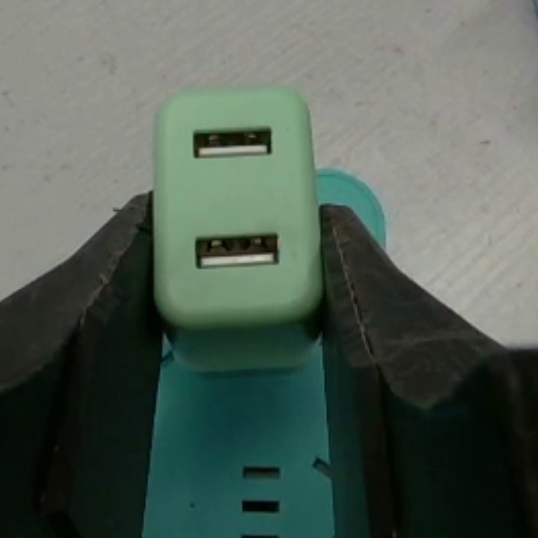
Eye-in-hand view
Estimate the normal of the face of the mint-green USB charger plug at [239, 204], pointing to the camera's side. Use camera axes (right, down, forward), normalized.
(0.00, -0.29, -0.96)
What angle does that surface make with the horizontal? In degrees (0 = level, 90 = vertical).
5°
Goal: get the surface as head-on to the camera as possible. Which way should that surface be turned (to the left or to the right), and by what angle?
turn it right by 2°
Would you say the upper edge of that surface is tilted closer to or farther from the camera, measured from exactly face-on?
farther
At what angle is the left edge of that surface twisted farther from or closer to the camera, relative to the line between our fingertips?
closer by 1°
